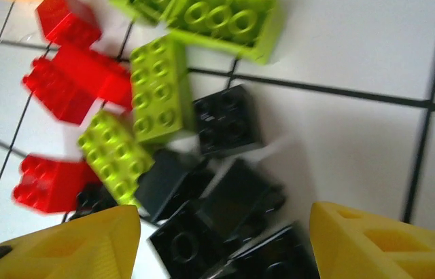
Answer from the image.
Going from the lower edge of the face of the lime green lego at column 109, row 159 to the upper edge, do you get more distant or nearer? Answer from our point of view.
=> more distant
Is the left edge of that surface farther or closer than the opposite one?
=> farther
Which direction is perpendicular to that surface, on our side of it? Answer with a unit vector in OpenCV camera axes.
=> [-0.41, -0.17, -0.90]
